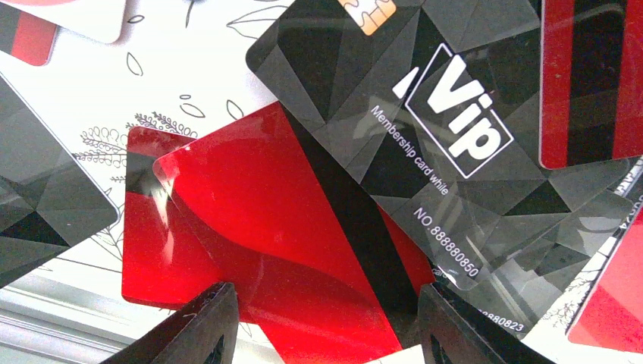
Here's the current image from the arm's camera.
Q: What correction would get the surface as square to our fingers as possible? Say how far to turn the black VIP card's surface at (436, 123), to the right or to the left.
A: Turn it to the left by 4 degrees.
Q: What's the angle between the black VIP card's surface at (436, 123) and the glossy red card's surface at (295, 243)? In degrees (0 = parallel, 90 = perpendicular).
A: 5 degrees.
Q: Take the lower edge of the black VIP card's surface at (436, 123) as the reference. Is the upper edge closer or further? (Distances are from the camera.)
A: Closer.
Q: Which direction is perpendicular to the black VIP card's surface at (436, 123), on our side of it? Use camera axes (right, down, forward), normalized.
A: [0.04, 0.31, -0.95]
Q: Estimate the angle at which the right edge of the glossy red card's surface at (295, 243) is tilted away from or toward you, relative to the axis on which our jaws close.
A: 0 degrees.
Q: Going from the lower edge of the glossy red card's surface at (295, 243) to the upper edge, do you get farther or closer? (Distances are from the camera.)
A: Closer.
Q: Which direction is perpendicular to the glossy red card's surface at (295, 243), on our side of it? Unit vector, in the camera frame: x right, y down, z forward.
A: [-0.01, 0.36, -0.93]
